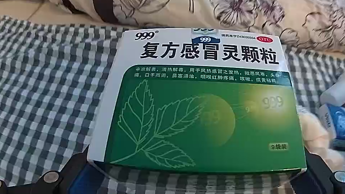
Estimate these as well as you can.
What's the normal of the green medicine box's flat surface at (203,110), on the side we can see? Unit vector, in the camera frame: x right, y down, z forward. x=-0.08, y=-0.50, z=-0.86
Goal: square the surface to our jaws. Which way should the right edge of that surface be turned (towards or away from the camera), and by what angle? 0°
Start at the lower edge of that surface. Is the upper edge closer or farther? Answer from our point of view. farther
